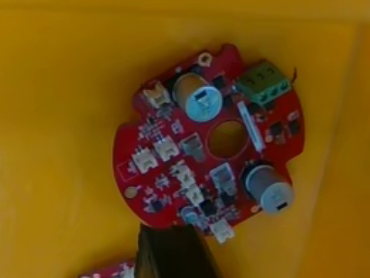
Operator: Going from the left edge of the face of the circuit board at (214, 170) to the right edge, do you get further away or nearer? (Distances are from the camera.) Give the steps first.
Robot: Normal (right, down, forward): [0.40, 0.47, -0.79]
Result: further away
